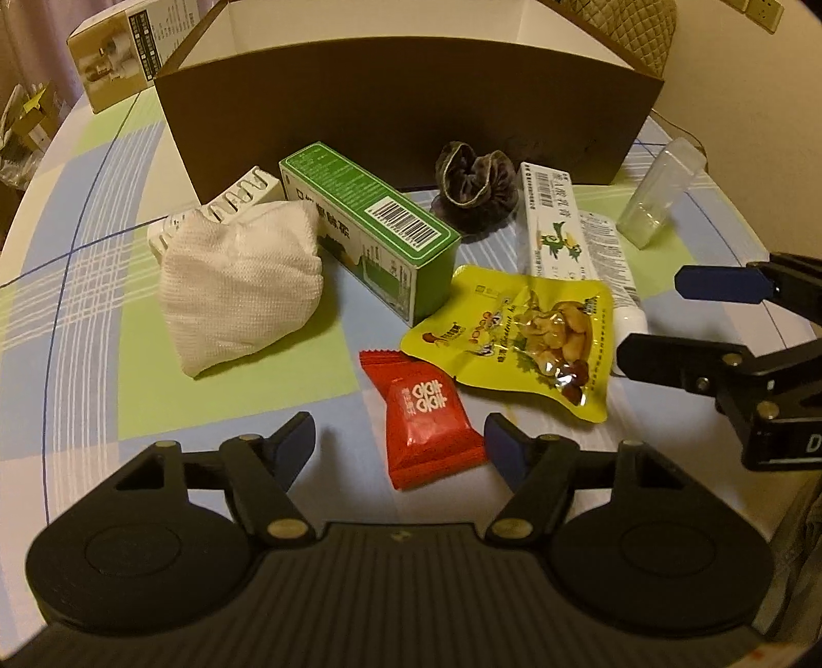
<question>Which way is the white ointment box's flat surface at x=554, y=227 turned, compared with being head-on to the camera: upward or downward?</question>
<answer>upward</answer>
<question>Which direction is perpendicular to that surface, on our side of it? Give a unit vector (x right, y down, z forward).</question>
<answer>(0.06, -0.47, -0.88)</answer>
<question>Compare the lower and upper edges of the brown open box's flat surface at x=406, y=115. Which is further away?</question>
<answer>the lower edge</answer>
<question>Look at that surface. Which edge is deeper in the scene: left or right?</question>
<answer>the right edge</answer>
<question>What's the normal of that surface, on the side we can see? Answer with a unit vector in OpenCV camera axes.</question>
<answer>(0.20, 0.88, -0.43)</answer>
